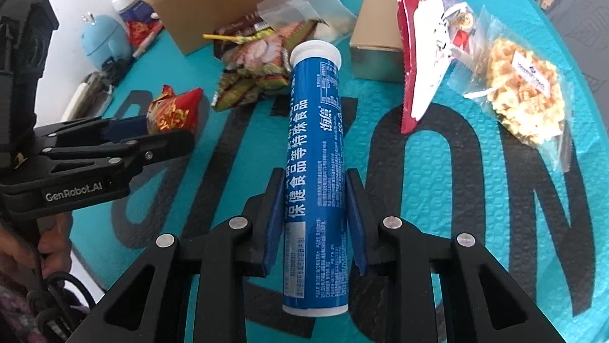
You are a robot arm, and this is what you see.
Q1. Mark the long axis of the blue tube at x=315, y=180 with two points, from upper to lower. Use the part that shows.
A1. x=314, y=40 and x=316, y=317

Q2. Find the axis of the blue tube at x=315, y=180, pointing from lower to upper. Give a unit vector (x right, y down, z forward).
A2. x=0.01, y=-0.94, z=0.35

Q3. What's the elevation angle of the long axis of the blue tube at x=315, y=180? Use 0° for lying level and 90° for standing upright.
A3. 2°.

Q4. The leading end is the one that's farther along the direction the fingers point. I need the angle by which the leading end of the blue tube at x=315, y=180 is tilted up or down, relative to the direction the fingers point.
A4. Up by 41°.

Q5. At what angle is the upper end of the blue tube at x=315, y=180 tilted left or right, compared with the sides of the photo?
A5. 0°.

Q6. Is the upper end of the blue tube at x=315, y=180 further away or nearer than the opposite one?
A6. Further away.

